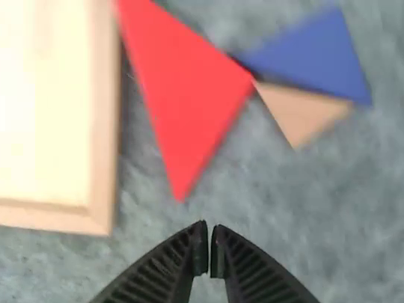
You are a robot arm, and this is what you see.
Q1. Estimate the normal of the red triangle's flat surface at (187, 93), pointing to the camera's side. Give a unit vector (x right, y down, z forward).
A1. x=0.10, y=0.21, z=-0.97

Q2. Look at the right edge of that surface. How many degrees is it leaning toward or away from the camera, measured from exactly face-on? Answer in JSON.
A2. {"direction": "away", "degrees": 4}

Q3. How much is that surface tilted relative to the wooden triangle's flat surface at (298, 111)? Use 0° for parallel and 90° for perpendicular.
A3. 3°

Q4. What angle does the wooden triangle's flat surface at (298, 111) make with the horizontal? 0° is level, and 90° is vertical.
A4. 1°

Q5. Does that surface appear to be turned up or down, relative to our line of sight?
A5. down

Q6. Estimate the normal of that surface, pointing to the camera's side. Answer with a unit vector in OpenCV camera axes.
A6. x=0.06, y=0.25, z=-0.97

